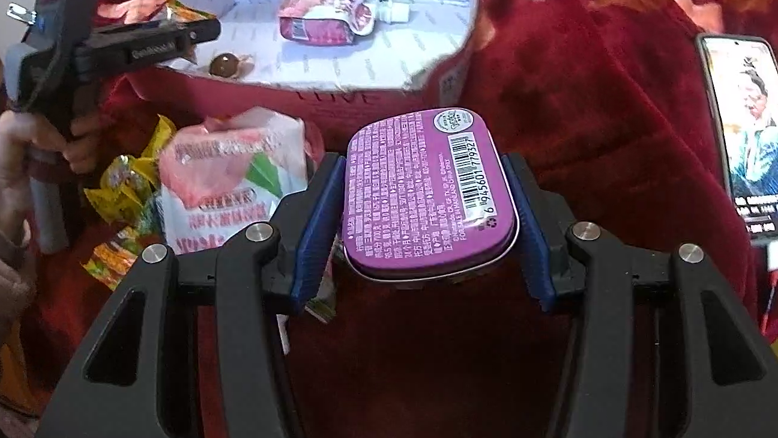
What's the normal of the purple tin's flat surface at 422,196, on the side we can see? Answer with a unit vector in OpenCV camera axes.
[-0.19, -0.50, -0.84]
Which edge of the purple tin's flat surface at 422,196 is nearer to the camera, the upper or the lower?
Lower
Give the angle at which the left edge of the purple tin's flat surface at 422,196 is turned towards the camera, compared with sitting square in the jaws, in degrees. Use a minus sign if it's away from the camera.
-7
